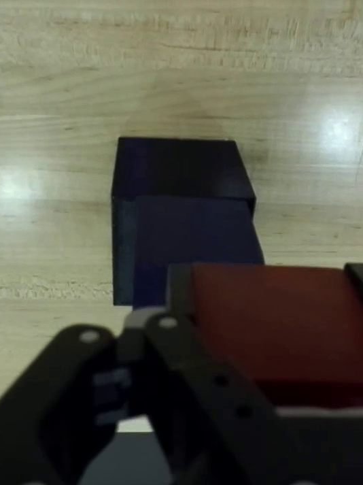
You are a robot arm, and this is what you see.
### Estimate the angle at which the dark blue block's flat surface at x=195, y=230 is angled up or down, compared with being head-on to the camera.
55° up

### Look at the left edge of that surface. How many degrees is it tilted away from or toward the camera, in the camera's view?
3° toward

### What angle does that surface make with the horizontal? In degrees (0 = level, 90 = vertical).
88°

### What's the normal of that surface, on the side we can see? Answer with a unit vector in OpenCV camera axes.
x=0.02, y=-0.80, z=-0.60

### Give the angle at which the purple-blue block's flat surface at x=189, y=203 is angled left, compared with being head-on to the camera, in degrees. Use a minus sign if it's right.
-5

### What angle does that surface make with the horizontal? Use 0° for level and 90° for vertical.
90°

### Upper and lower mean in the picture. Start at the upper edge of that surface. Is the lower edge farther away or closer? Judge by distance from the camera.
closer

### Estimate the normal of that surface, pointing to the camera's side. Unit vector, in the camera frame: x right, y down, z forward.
x=0.03, y=-0.83, z=-0.56

